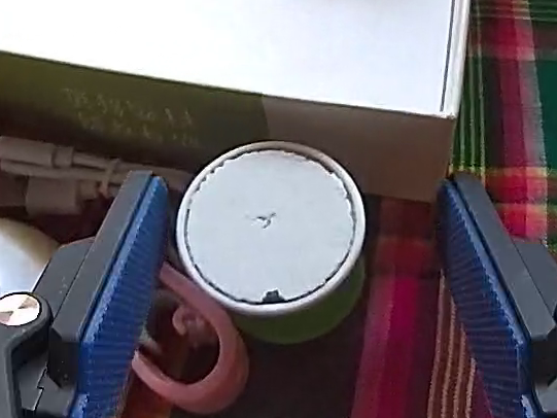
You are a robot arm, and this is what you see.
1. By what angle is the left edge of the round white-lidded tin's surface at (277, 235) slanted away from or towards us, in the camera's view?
away by 7 degrees
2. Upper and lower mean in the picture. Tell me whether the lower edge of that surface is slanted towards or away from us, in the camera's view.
towards
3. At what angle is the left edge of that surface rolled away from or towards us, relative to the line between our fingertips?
away by 6 degrees
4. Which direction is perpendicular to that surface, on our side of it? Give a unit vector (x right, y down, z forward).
x=-0.12, y=-0.39, z=-0.91
